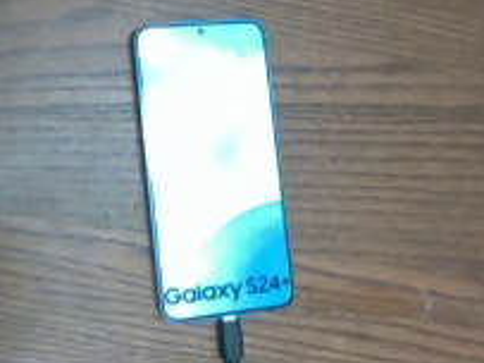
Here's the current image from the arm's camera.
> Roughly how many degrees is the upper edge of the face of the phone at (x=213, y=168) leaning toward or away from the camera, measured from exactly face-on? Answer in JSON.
{"direction": "away", "degrees": 2}
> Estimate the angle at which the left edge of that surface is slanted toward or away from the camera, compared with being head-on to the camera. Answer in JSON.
{"direction": "toward", "degrees": 18}
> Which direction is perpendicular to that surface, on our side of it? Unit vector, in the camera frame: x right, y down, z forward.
[0.35, -0.02, -0.94]
